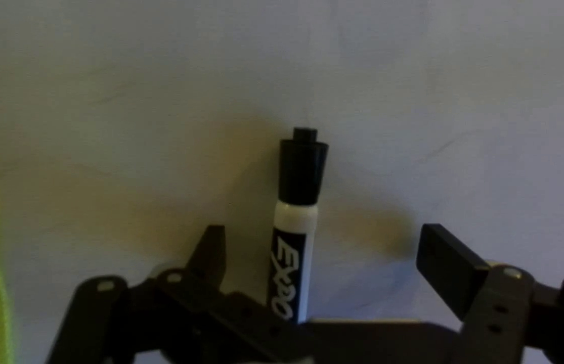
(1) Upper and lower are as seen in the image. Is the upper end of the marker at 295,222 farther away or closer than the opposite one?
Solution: Closer.
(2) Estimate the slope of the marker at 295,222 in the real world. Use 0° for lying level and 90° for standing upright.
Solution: 2°.
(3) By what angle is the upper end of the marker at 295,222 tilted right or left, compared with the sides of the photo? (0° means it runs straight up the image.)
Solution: Right by 5°.
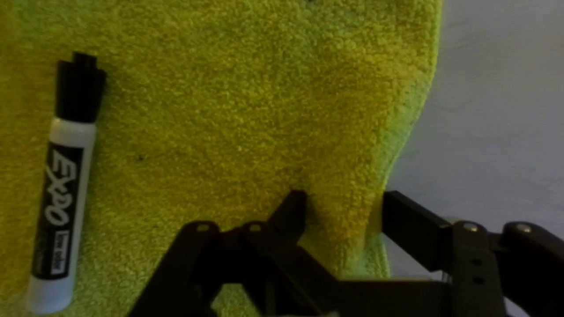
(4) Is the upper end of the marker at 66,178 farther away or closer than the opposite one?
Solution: Closer.
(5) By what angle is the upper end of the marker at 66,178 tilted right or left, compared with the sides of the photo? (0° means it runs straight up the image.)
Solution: Right by 8°.
